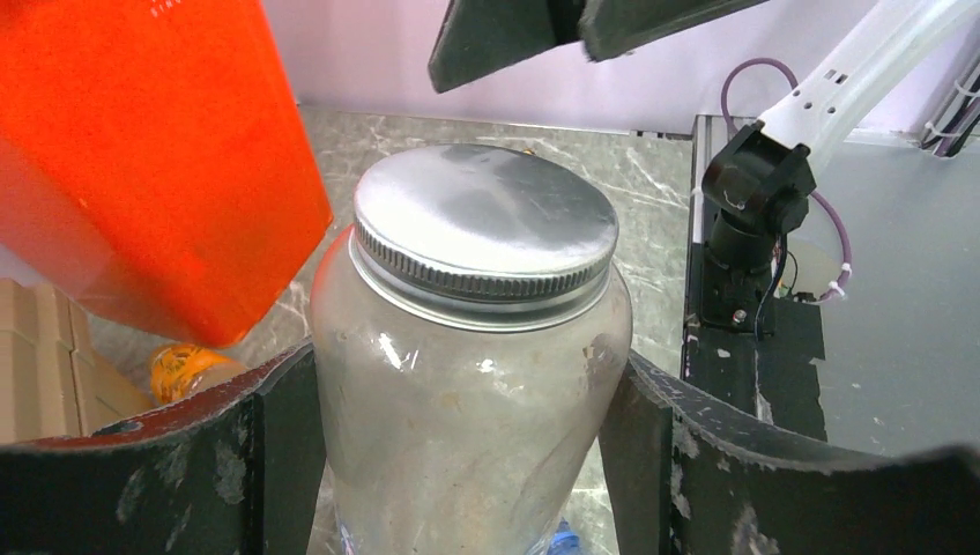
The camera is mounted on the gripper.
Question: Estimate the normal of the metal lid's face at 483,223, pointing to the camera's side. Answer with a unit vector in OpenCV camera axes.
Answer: (0.12, -0.79, -0.61)

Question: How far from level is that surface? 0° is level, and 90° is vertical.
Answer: 16 degrees

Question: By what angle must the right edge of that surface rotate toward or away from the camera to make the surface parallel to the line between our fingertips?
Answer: turn it toward the camera by 6 degrees

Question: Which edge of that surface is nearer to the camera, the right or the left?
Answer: the left edge

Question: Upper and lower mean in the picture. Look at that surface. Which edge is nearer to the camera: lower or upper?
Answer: the lower edge

